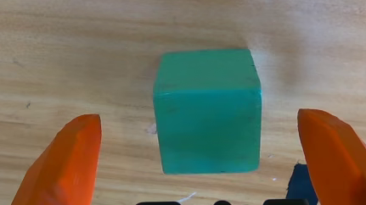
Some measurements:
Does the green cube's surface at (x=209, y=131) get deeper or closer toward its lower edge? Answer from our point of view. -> Deeper
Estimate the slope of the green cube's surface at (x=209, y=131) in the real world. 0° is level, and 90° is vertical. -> 1 degree
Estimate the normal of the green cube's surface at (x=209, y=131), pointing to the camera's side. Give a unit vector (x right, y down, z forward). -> [-0.05, 0.48, -0.87]
